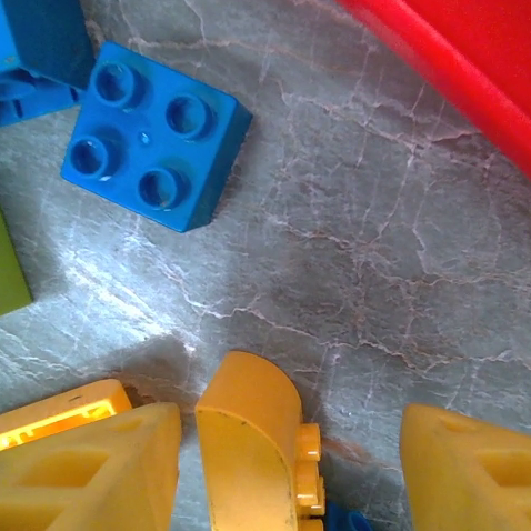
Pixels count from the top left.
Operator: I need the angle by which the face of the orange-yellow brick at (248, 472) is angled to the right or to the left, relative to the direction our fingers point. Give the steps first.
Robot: Normal (right, down, forward): [-0.17, 0.15, -0.97]
Fingers: [0.05, -0.45, 0.89]
Result: 7 degrees left
